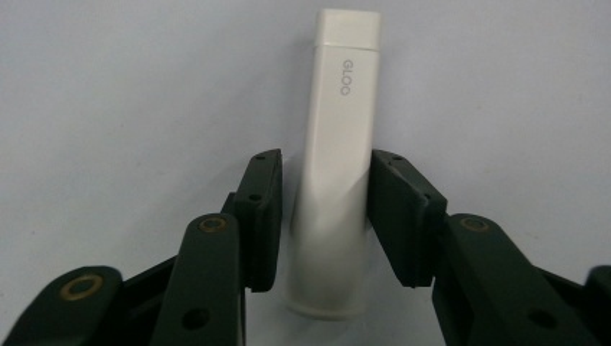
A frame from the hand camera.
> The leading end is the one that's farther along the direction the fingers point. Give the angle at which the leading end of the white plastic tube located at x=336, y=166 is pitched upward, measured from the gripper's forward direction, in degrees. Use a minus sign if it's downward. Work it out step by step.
Ends: upper x=350, y=11; lower x=322, y=318
Axis, lower to upper (right, down, forward): [0.09, -1.00, 0.00]
Fingers: [0.00, -0.32, 0.95]
Result: 72
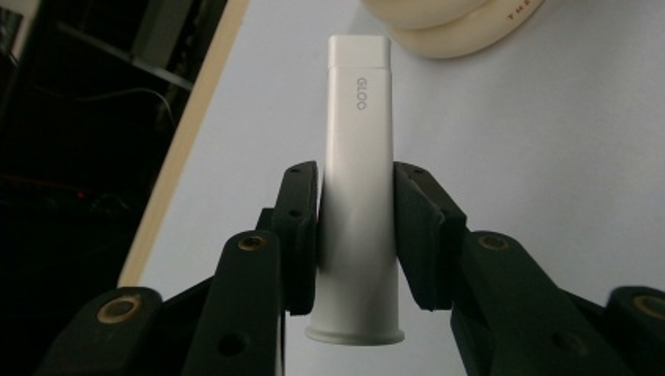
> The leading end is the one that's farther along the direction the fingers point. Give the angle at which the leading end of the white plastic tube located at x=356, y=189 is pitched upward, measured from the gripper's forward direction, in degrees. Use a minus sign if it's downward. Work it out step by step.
Ends: upper x=360, y=36; lower x=352, y=344
Axis, lower to upper (right, down, forward): [0.04, -0.99, 0.15]
Fingers: [0.00, -0.32, 0.95]
Result: 63
